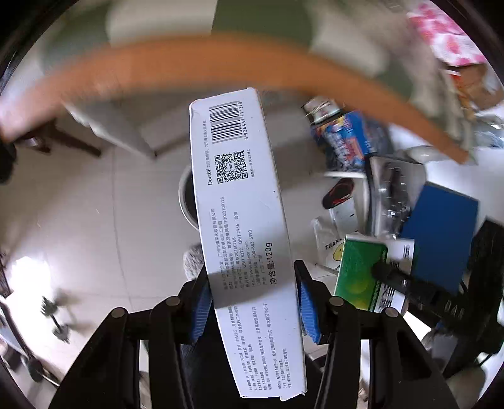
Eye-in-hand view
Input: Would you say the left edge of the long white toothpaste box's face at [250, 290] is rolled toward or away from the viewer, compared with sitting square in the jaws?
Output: away
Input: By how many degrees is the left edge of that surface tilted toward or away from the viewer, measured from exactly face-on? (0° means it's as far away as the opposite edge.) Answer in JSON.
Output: {"direction": "away", "degrees": 9}
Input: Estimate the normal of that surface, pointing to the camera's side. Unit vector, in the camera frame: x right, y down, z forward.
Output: x=-0.15, y=-0.08, z=-0.99
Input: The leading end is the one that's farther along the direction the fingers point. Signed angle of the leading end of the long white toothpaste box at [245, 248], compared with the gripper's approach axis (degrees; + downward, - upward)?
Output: -70
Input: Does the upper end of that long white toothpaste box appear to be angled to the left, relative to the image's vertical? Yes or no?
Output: yes
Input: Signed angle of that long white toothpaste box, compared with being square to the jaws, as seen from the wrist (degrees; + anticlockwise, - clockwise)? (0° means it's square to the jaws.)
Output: 11
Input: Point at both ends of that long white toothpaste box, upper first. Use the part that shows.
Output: [221, 91] and [275, 401]
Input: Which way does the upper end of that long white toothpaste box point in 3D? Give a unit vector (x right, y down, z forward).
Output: x=-0.17, y=-0.98, z=0.14
